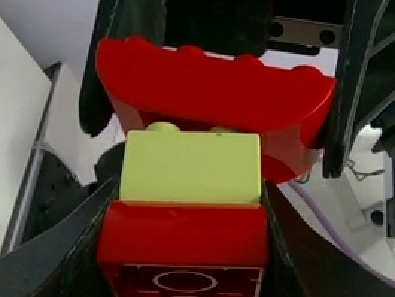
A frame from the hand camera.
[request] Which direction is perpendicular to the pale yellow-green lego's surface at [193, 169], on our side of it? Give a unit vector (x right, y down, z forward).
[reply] [-0.01, -0.45, -0.89]
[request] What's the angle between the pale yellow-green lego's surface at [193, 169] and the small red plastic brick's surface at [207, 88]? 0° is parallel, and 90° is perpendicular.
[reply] 6 deg
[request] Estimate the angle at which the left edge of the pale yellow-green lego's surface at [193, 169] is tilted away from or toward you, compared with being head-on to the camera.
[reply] 1 deg away
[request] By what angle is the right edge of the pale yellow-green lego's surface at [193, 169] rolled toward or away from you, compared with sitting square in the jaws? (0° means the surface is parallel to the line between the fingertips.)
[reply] 1 deg away
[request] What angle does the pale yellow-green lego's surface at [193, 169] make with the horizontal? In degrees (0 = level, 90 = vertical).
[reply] 67 deg
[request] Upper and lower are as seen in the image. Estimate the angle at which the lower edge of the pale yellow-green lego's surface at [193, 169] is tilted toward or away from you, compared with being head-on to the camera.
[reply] 25 deg toward
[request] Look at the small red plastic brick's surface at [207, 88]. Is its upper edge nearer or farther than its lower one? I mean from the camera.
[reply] Farther
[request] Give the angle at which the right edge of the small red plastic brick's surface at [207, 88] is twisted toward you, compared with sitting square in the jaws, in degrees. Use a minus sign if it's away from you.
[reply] 5
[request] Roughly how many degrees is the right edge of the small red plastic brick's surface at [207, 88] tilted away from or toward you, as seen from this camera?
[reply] 6 deg toward
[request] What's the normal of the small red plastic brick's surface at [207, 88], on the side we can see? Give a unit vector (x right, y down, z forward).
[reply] [-0.11, -0.44, -0.89]
